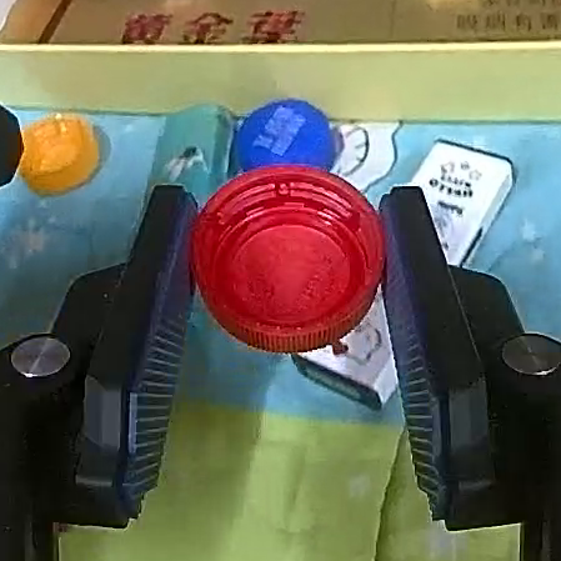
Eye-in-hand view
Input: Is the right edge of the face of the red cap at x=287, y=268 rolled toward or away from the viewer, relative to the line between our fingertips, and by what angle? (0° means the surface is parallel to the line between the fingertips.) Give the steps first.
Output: Normal (right, down, forward): x=-0.06, y=-0.17, z=-0.98
Line between the fingertips: x=1.00, y=0.00, z=-0.01
Result: 3 degrees toward the viewer
